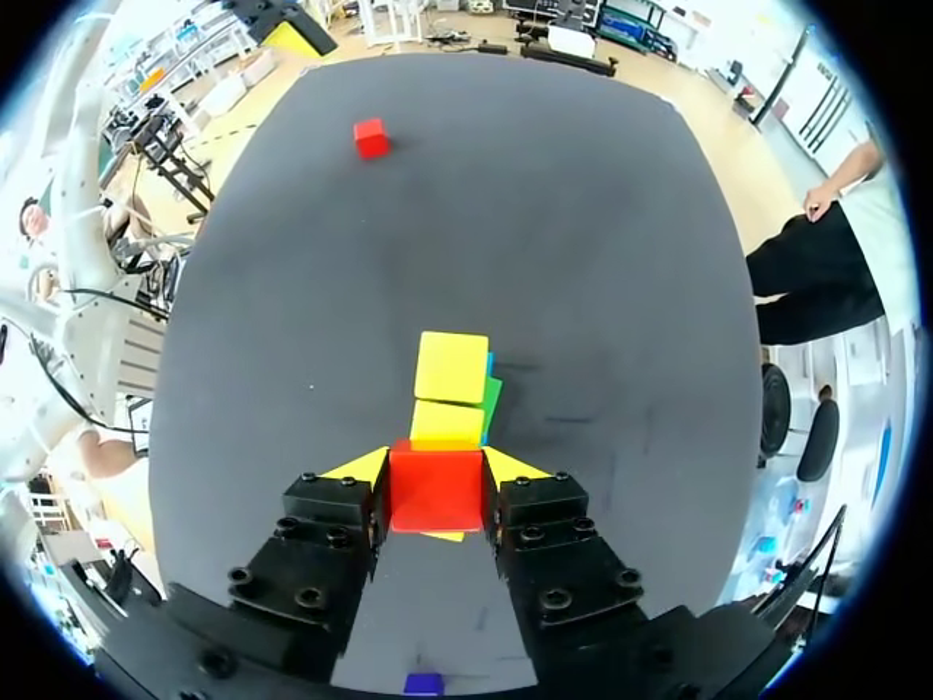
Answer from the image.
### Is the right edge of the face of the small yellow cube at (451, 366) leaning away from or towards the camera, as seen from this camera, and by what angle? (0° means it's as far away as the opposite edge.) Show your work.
Normal (right, down, forward): x=-0.03, y=-0.20, z=-0.98
Result: 4 degrees towards the camera

